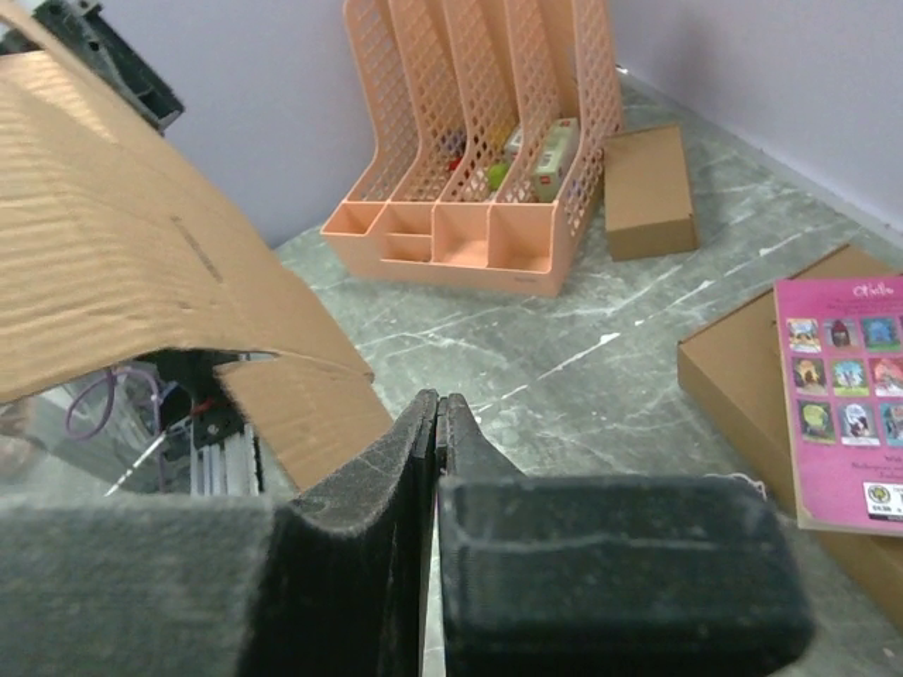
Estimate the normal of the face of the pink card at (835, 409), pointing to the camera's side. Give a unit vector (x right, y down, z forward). x=-0.34, y=-0.59, z=-0.73
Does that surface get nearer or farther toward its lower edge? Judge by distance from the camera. nearer
